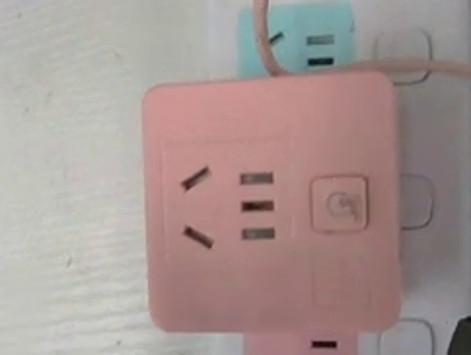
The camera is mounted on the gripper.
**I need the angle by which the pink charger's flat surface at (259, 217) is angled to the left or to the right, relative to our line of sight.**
10 degrees to the left.

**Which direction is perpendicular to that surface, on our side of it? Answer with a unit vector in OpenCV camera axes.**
(-0.20, -0.02, -0.98)

